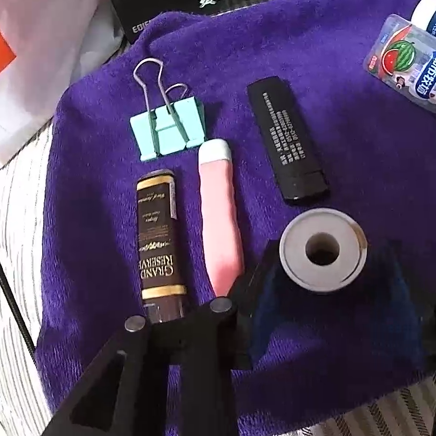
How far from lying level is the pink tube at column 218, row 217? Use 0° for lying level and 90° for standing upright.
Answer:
0°
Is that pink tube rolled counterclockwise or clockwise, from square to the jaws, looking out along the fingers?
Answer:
counterclockwise
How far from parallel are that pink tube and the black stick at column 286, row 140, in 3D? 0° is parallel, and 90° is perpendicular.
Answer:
8°
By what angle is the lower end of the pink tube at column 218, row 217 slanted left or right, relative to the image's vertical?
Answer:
6° right
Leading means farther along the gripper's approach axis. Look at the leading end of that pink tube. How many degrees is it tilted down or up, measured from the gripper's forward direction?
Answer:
48° up
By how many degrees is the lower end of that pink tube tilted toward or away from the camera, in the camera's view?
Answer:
23° toward
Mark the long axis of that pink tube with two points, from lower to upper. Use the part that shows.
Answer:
column 229, row 295 and column 213, row 139
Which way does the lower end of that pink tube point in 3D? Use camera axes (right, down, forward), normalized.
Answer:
(0.08, 0.93, -0.36)
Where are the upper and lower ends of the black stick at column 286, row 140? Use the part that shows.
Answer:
column 263, row 78 and column 309, row 202
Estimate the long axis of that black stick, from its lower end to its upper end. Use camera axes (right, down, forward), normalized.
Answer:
(-0.21, -0.89, 0.40)
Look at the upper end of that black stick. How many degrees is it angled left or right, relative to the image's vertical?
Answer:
20° left
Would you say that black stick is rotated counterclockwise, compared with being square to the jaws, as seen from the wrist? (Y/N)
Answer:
Y
